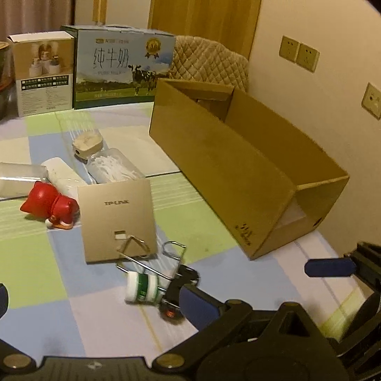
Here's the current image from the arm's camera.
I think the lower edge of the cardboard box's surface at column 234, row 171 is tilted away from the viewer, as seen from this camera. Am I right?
Yes
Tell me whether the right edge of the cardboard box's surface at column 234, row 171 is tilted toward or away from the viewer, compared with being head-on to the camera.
Toward the viewer
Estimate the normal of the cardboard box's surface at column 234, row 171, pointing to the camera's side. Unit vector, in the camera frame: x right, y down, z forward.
x=-0.81, y=0.17, z=-0.56
